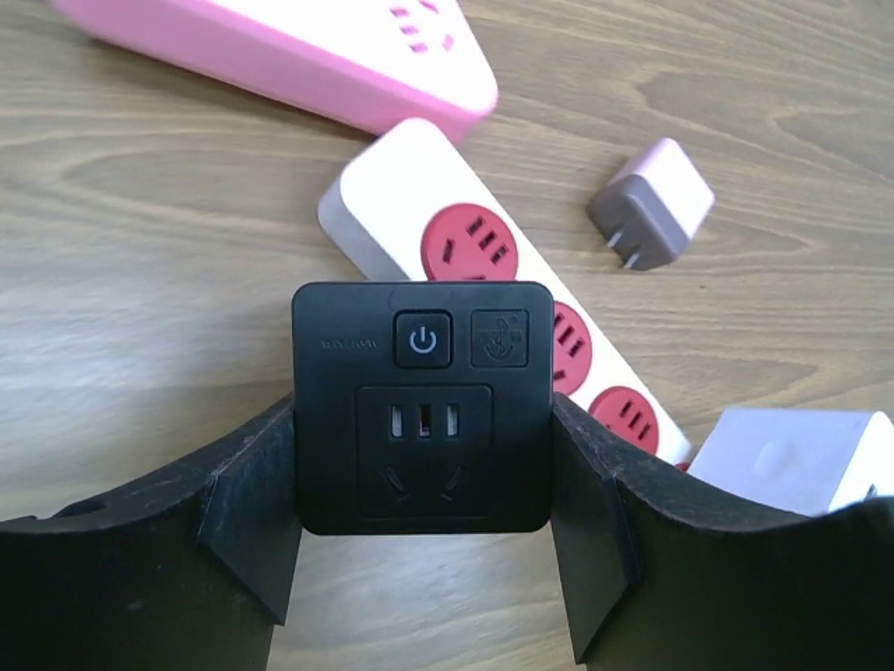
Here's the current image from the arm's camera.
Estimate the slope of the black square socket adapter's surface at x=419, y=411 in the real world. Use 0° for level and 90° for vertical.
24 degrees.
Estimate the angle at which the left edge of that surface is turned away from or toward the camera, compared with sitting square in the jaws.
2 degrees toward the camera.
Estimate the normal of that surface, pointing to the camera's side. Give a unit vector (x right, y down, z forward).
[0.02, -0.04, -1.00]
